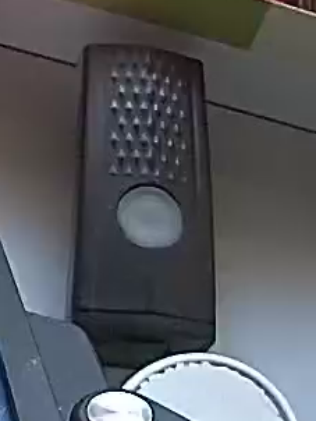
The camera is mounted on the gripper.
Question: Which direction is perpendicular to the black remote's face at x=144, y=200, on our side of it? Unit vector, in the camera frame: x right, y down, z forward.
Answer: (0.26, -0.49, -0.83)

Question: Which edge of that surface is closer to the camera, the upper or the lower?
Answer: lower

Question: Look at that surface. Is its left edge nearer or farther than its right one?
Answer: nearer

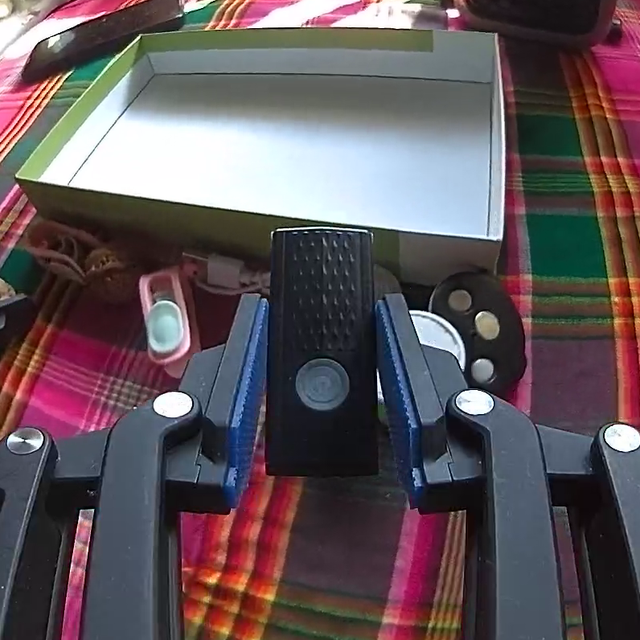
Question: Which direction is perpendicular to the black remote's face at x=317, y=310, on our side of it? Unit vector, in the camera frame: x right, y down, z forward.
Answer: (-0.01, -0.23, -0.97)

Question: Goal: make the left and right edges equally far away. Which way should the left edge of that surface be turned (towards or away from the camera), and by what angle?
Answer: turn it 1 deg towards the camera

